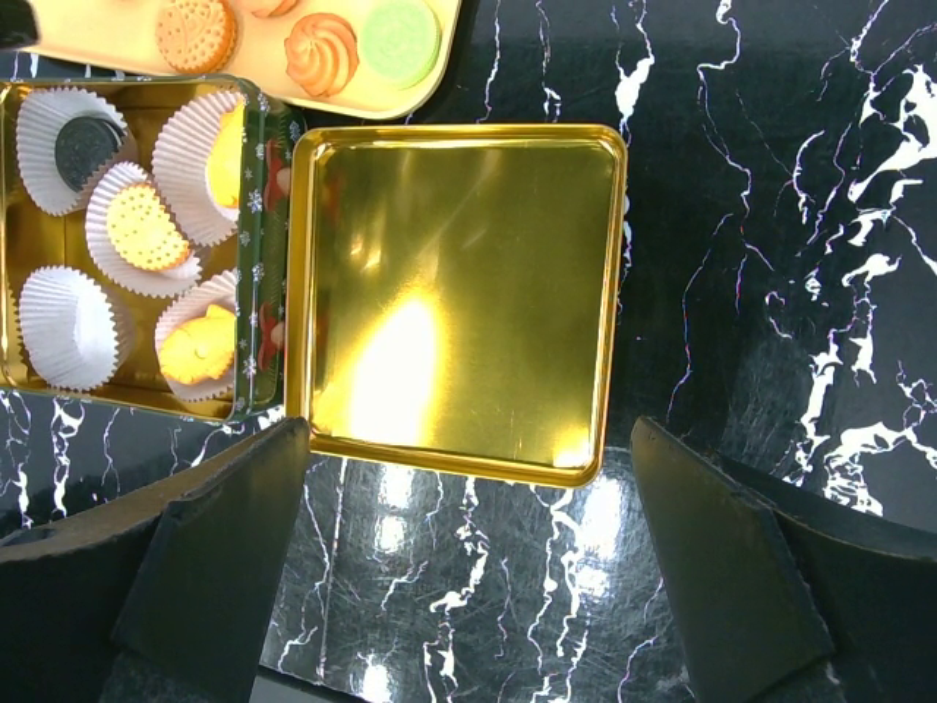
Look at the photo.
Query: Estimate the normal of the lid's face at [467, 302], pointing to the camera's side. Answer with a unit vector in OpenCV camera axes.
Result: [-0.27, 0.08, -0.96]
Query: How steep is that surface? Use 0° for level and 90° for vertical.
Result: 1 degree
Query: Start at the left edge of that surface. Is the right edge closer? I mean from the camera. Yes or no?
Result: Yes
